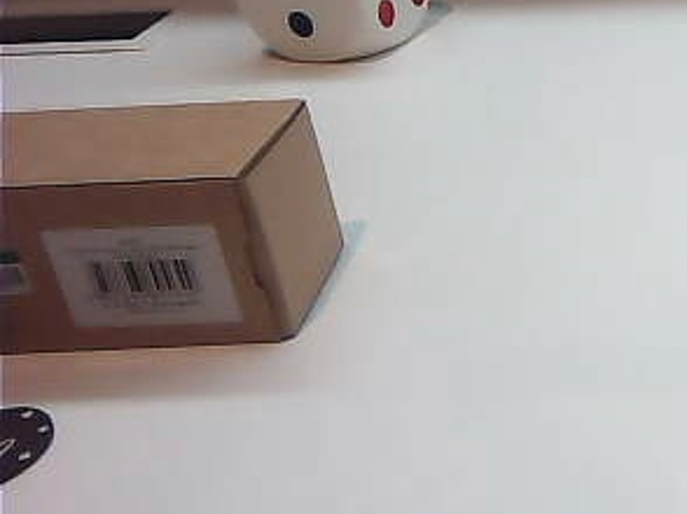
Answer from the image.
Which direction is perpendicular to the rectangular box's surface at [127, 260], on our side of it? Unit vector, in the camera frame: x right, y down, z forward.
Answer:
[-0.30, 0.51, -0.81]
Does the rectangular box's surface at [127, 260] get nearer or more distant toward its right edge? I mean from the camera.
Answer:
Nearer
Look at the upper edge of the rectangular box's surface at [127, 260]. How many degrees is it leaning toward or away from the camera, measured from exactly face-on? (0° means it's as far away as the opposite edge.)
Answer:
Toward the camera by 34°
